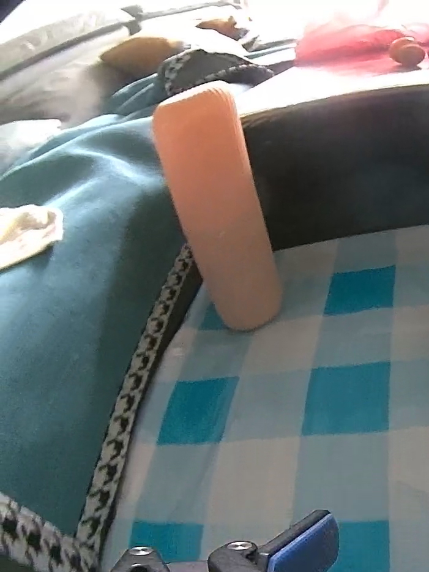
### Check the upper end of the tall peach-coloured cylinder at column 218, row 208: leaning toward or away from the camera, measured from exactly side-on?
Toward

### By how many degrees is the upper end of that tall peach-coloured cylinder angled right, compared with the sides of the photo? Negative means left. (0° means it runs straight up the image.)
-17

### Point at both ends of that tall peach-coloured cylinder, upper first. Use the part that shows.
column 187, row 90 and column 259, row 326

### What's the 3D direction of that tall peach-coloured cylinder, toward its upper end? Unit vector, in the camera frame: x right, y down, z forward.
(-0.37, -0.80, -0.48)

